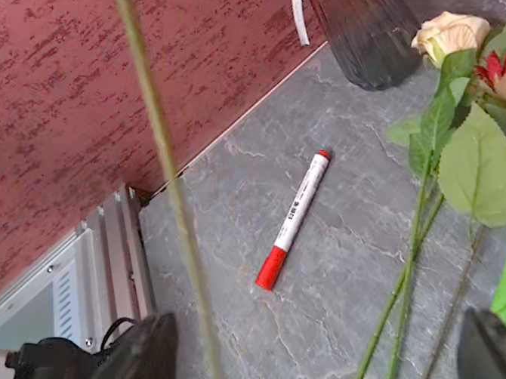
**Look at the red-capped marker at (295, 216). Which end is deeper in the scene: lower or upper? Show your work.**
Ends: lower (262, 288); upper (325, 150)
Axis, upper to lower (right, down, forward): x=-0.47, y=0.86, z=-0.19
Result: The upper end

